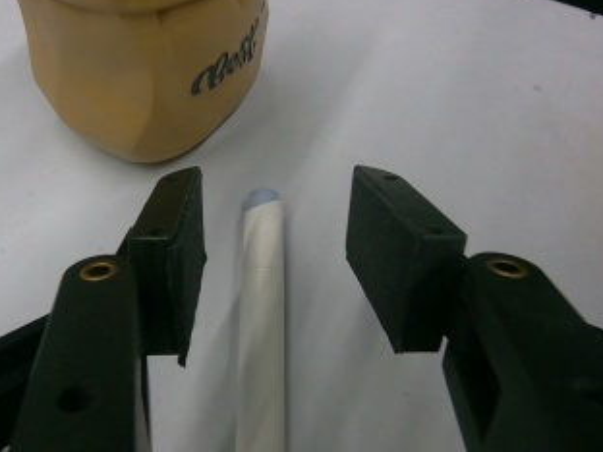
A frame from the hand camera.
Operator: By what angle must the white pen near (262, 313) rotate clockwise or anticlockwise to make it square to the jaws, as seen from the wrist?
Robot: turn it 2 deg anticlockwise
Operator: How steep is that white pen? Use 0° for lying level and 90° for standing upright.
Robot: 3 deg
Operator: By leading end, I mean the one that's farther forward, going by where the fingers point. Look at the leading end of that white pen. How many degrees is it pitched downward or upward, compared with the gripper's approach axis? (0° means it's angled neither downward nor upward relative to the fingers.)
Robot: 48 deg up
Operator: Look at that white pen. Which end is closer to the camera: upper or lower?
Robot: lower
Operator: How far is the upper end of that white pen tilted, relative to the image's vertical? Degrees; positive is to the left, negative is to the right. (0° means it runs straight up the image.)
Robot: -1
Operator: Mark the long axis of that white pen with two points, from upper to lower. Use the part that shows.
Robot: (263, 190) and (260, 451)
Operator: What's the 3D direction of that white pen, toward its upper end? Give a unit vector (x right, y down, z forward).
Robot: x=-0.03, y=-0.92, z=0.40
